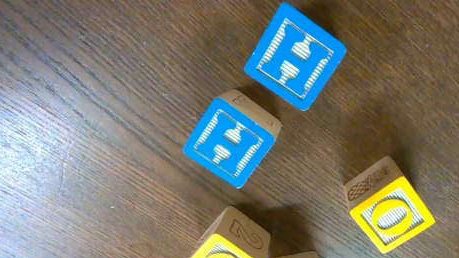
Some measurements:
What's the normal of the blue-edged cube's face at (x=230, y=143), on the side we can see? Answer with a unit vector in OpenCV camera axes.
(-0.23, 0.23, -0.95)
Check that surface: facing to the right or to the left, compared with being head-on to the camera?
left
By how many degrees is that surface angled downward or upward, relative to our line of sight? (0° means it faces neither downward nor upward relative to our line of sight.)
16° down
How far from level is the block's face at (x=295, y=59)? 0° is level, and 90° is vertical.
1°
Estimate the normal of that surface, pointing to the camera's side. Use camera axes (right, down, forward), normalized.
(-0.25, 0.24, -0.94)
